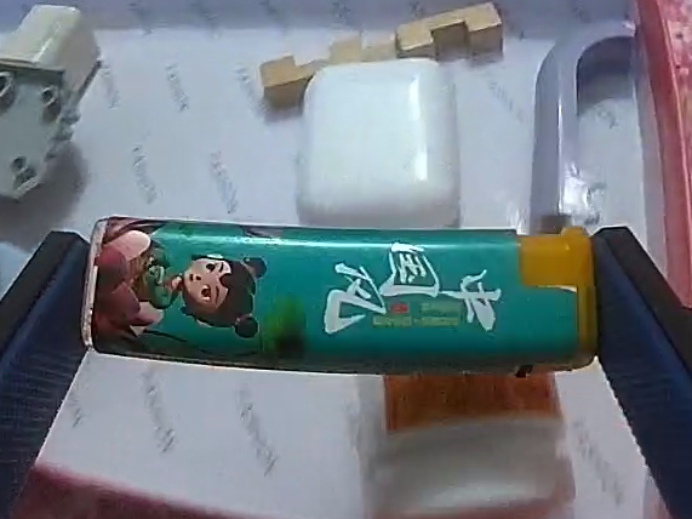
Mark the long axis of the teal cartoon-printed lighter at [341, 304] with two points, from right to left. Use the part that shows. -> [596, 305] and [87, 281]
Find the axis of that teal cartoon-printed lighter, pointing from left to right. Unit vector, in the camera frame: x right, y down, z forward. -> (1.00, 0.04, -0.04)
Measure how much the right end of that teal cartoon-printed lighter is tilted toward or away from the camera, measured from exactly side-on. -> 3 degrees toward the camera.
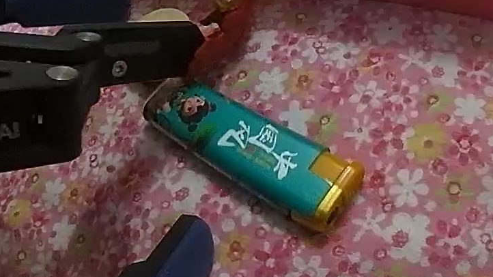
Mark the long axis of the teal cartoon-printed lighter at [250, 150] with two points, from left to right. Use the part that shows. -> [156, 86] and [348, 209]
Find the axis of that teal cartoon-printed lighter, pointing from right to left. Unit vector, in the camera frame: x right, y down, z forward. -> (-0.74, -0.45, 0.50)
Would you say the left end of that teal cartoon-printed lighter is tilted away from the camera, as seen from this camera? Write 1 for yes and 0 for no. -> 1
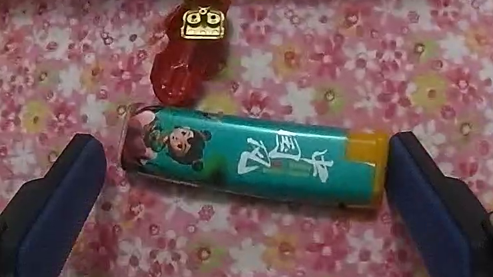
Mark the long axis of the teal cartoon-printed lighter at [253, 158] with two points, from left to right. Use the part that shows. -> [123, 134] and [385, 174]
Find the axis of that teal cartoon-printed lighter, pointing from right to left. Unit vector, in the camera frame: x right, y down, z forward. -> (-0.98, -0.15, 0.13)
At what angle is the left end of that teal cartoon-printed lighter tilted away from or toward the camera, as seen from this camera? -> 7 degrees away from the camera.
